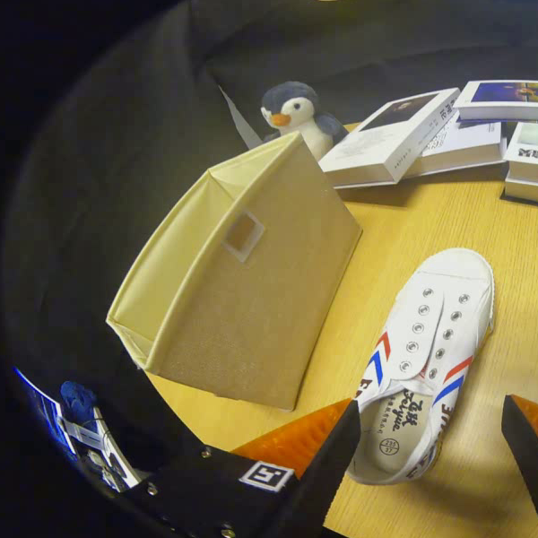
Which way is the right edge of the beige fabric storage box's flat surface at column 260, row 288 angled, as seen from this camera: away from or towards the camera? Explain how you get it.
Normal (right, down, forward): (0.67, 0.07, -0.74)
Result: away
